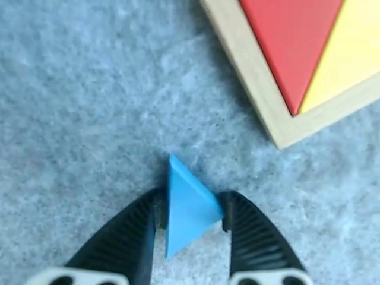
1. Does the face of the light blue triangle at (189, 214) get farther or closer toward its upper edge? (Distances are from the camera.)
Closer.
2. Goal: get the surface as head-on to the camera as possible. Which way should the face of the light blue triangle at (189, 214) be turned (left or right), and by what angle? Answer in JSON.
{"turn": "left", "degrees": 3}
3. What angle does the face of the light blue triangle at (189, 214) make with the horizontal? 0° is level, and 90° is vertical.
2°.
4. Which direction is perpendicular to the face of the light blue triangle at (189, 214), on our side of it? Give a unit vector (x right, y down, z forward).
(0.04, 0.38, -0.92)
